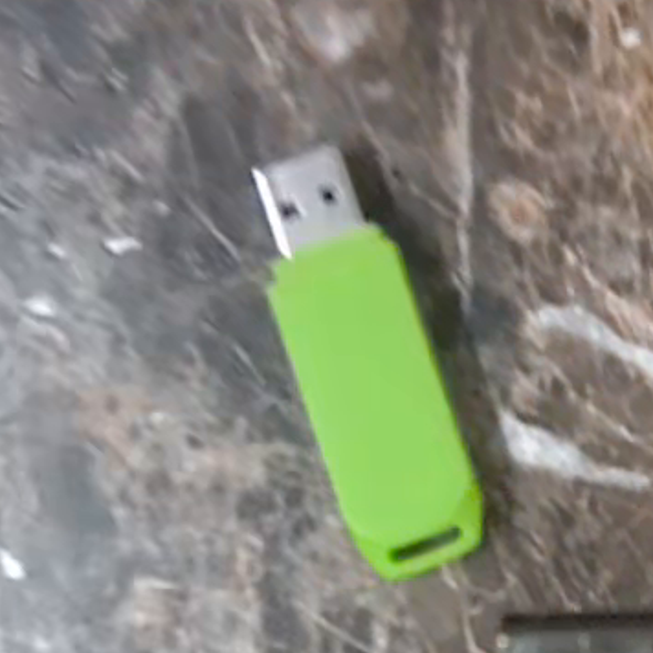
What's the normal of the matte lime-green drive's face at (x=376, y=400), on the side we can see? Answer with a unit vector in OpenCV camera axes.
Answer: [-0.20, -0.02, -0.98]
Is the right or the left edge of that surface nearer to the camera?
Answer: Right.
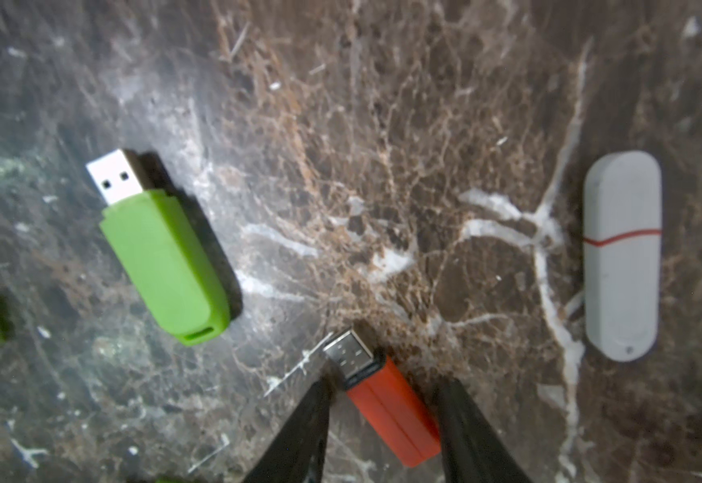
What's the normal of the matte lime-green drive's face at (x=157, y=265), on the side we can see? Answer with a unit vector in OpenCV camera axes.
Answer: [-0.13, 0.24, -0.96]
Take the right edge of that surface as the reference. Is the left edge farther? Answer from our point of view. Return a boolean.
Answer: True
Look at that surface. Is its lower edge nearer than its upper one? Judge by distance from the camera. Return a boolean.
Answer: False
